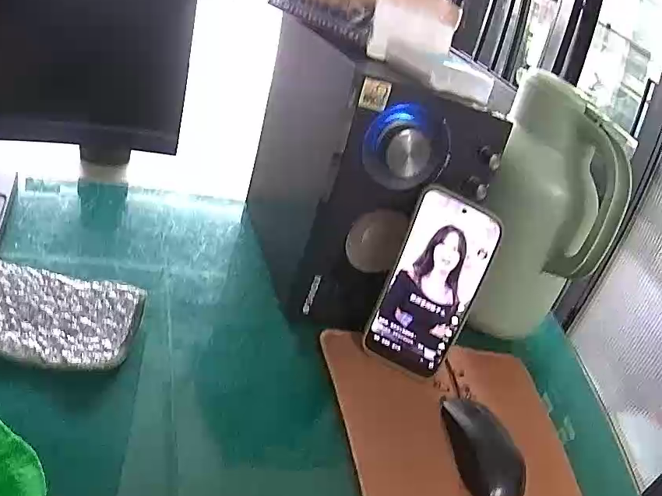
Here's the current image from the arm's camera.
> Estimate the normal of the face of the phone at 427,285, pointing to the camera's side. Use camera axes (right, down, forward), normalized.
x=-0.12, y=0.30, z=-0.95
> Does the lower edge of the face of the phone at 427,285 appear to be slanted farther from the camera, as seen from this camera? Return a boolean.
True
